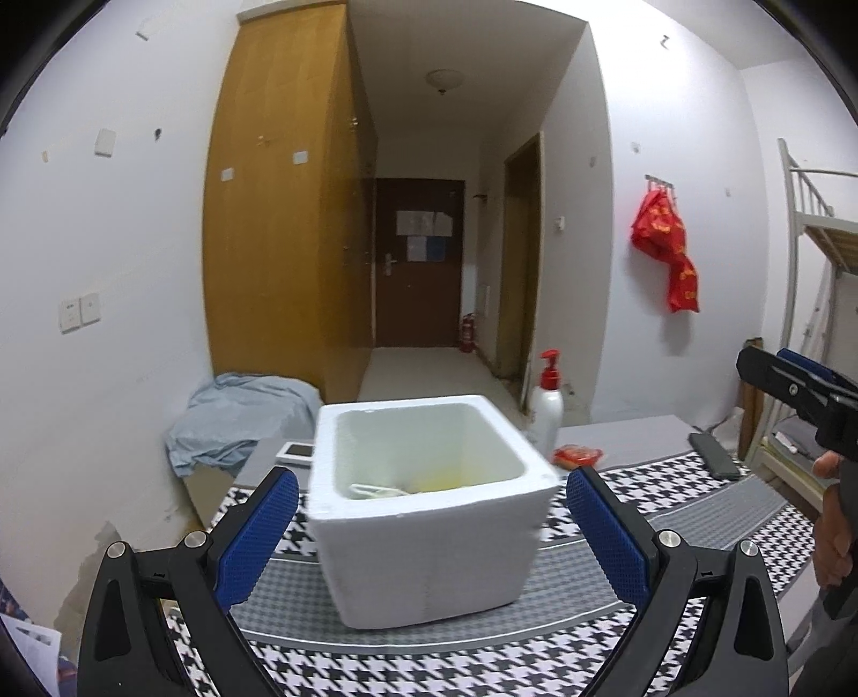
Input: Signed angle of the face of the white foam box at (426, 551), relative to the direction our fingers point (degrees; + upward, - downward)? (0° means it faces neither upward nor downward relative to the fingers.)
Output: -4
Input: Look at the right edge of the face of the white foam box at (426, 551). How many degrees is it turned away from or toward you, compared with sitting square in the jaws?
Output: away by 13 deg
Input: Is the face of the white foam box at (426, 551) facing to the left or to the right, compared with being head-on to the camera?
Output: right
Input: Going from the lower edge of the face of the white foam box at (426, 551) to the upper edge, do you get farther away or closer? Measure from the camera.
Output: closer
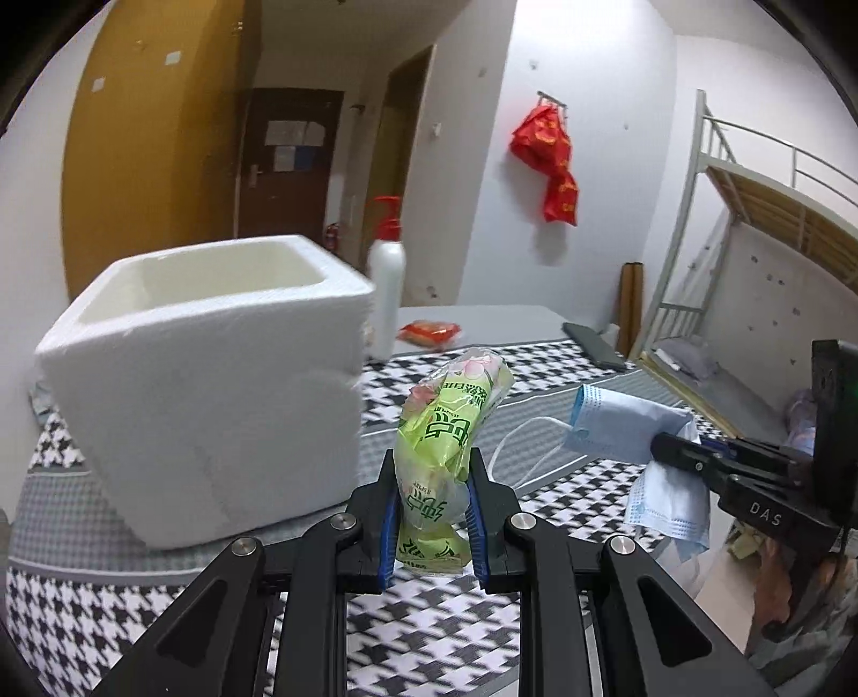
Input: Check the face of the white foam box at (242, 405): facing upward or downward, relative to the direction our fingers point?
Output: down
